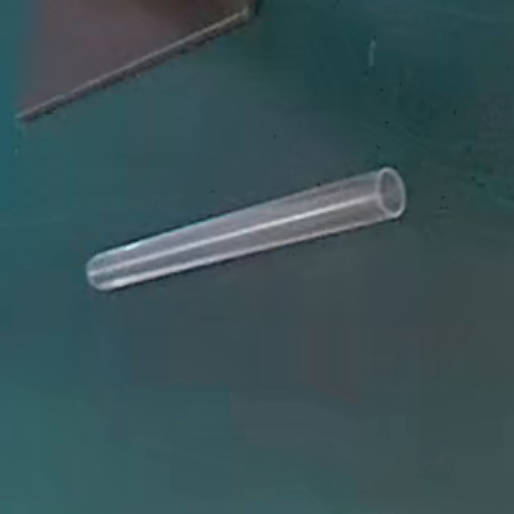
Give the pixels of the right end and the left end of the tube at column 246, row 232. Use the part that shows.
column 404, row 189 and column 85, row 275

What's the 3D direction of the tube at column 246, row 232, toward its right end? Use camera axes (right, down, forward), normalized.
x=0.72, y=-0.18, z=-0.67

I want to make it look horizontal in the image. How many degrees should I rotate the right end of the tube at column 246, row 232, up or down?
Turn it 15 degrees down

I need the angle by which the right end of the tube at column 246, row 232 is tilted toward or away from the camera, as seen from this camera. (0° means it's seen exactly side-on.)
43 degrees toward the camera

